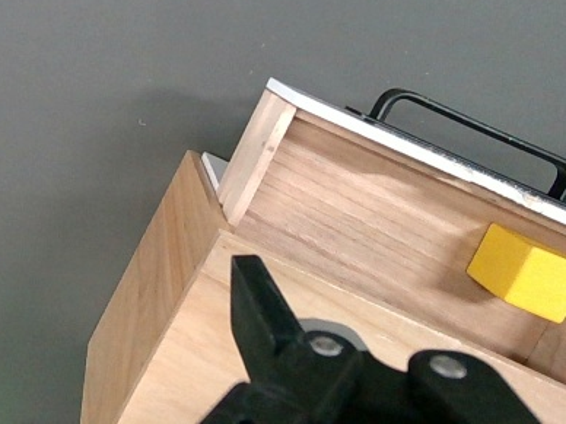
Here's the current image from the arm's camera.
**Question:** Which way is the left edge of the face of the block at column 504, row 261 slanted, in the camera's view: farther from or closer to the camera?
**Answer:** farther from the camera

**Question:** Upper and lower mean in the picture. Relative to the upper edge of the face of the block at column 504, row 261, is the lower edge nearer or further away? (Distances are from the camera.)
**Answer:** nearer

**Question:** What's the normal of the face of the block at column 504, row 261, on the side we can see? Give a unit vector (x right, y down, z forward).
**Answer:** x=-0.86, y=-0.24, z=-0.45

